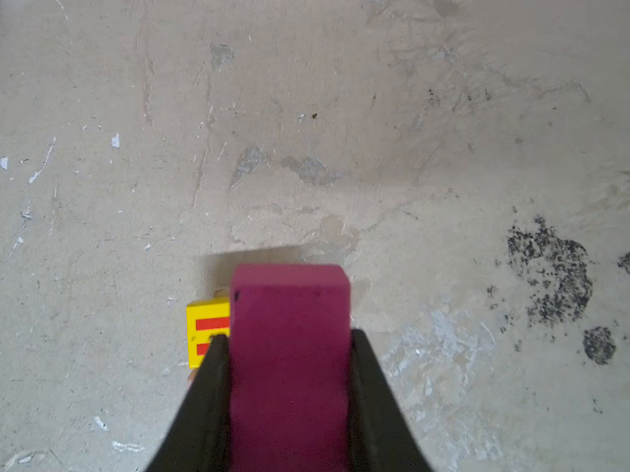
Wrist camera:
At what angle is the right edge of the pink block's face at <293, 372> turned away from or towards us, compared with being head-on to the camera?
Away by 6°

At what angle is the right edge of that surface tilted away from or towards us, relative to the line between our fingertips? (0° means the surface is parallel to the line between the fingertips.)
Away by 3°

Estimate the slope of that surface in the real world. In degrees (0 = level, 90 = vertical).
5°

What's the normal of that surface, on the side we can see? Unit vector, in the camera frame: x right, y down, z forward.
x=0.15, y=0.06, z=-0.99

